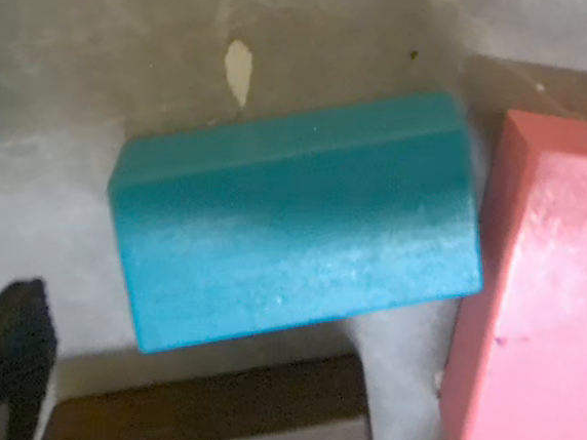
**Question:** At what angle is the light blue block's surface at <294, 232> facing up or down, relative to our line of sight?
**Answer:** Down by 30 degrees.

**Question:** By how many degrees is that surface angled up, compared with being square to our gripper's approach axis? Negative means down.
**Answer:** 19

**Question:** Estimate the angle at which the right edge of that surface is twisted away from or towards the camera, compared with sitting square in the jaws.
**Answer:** Away by 4 degrees.

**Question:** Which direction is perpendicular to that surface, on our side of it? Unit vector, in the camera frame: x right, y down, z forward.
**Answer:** [0.02, 0.49, -0.87]

